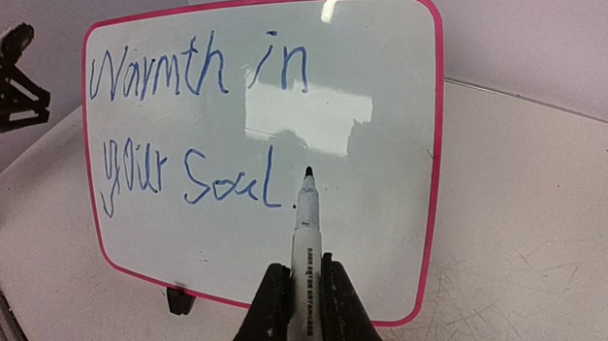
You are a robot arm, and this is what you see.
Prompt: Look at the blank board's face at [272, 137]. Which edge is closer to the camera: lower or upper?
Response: The upper edge.

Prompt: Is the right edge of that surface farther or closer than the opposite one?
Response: Closer.

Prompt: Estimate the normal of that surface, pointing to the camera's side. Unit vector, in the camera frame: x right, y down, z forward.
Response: (-0.22, 0.28, -0.93)

